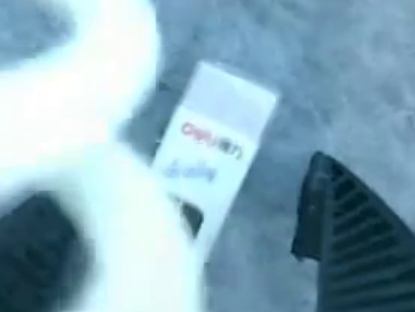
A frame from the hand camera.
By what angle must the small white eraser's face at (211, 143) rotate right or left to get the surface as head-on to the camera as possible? Turn it 6° right
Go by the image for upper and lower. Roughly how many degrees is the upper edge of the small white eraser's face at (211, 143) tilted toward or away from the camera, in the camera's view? 7° toward the camera
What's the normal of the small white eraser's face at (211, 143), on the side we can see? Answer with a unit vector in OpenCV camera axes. [-0.12, 0.14, -0.98]
